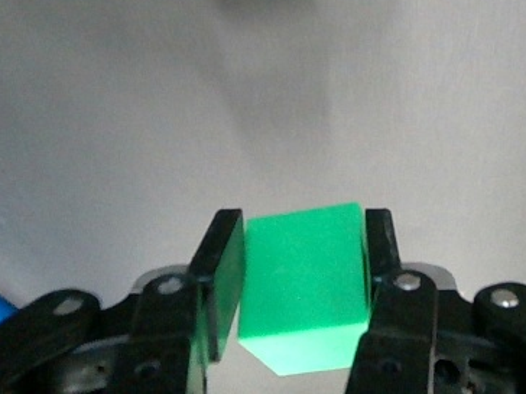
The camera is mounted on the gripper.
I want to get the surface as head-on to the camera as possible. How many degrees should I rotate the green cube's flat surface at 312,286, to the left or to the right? turn it right by 12°
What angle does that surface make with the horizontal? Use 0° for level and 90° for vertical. 88°
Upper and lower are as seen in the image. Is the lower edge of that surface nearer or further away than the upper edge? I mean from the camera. nearer
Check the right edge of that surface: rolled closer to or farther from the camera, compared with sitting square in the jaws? closer
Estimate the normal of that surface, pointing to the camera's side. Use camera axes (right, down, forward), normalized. (-0.26, -0.50, -0.83)
